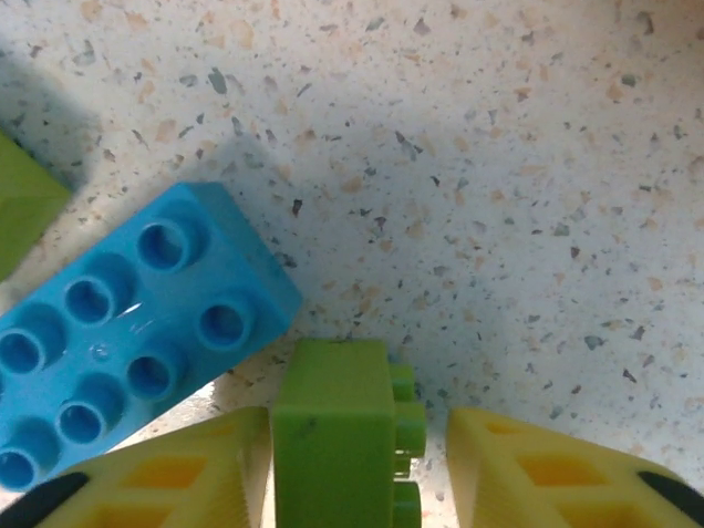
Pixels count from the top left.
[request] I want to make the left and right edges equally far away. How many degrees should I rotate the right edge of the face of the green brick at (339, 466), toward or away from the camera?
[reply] Turn it away from the camera by 2°
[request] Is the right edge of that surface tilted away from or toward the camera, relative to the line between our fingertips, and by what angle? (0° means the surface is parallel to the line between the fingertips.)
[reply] 0°
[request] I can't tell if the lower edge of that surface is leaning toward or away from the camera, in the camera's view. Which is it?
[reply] Away from the camera
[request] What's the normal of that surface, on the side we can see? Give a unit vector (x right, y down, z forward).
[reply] [0.00, 0.20, -0.98]
